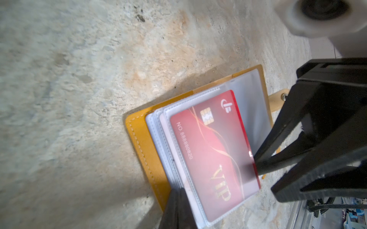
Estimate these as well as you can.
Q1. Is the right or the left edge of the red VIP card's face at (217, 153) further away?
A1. The right edge

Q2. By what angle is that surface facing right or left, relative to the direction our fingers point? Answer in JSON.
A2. {"direction": "right", "degrees": 15}

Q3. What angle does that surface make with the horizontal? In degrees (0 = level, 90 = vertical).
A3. 20 degrees

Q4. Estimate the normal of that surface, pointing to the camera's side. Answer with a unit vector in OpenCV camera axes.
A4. [0.31, 0.00, -0.95]

